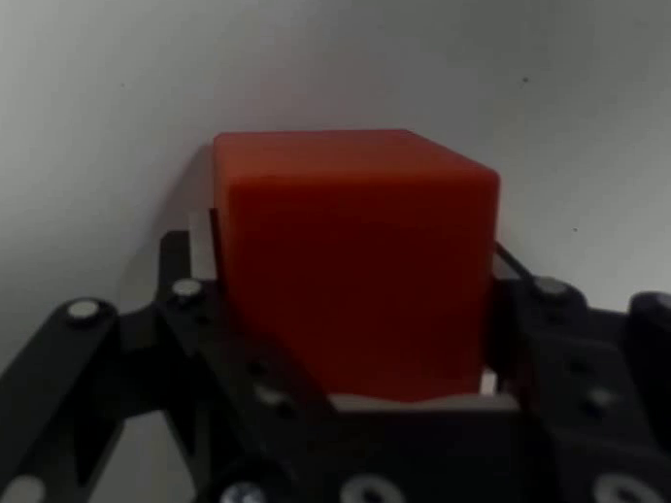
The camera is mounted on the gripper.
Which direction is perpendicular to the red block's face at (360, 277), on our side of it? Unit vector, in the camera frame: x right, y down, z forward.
[0.21, 0.38, -0.90]

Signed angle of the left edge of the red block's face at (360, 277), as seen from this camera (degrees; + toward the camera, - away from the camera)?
16

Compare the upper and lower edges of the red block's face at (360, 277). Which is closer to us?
The upper edge.

